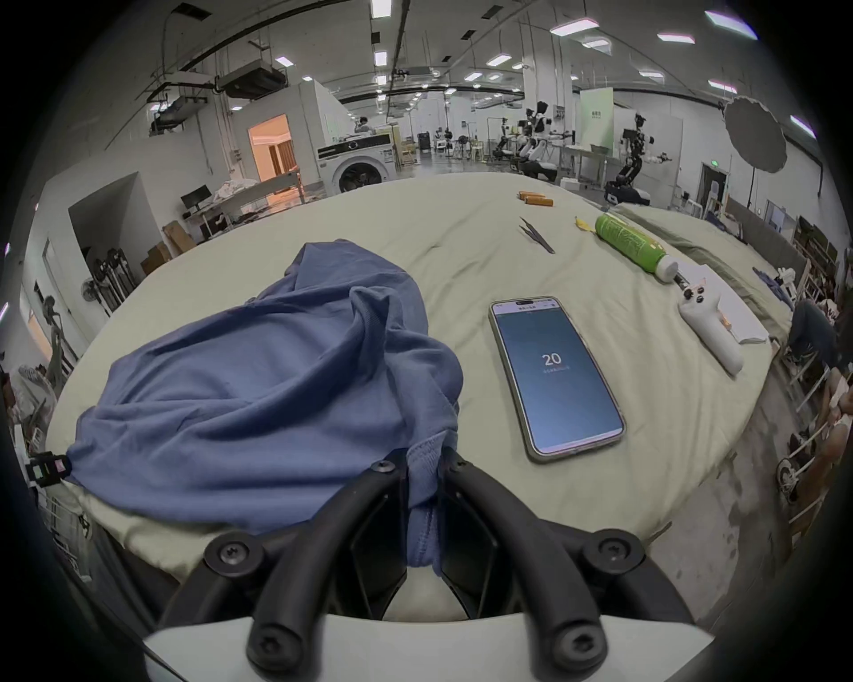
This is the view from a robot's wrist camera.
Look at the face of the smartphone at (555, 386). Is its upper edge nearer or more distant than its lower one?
more distant

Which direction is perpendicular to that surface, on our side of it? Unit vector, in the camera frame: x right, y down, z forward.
(-0.09, -0.69, -0.72)

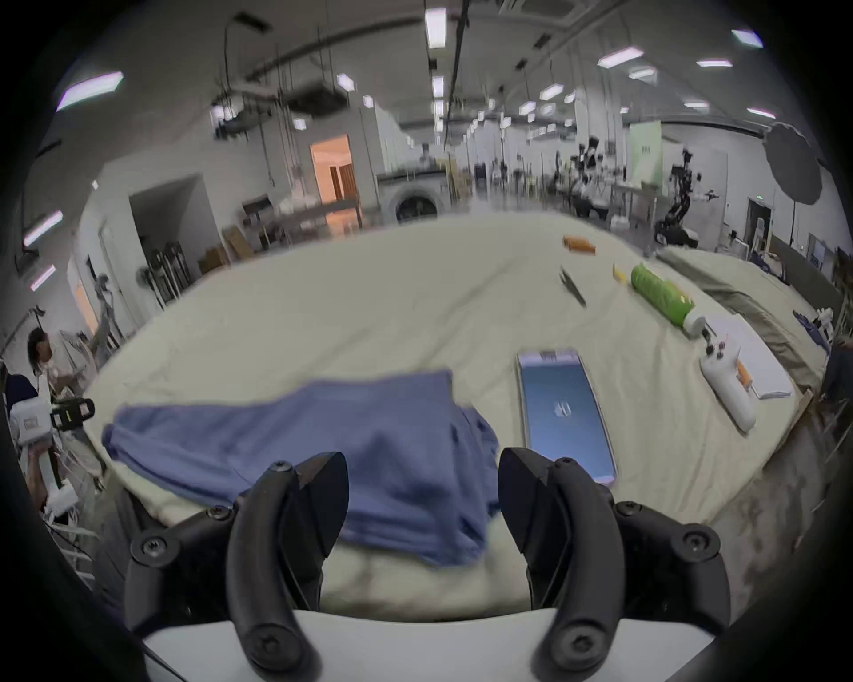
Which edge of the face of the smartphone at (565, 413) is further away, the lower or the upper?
the upper edge

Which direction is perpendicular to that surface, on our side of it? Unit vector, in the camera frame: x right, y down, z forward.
(-0.14, -0.78, -0.61)

